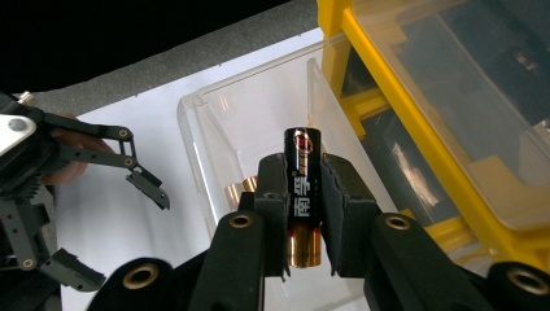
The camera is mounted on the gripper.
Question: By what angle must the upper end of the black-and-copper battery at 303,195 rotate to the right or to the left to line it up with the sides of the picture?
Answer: 0 degrees

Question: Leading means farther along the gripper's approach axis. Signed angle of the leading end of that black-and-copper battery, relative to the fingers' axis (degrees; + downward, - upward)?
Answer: -60

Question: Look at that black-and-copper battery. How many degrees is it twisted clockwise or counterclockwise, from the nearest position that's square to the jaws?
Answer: 1 degree clockwise

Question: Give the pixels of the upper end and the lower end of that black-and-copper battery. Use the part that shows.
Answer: 303,127 and 304,267

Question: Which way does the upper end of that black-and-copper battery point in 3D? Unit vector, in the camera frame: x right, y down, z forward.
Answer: [0.01, -0.98, 0.22]

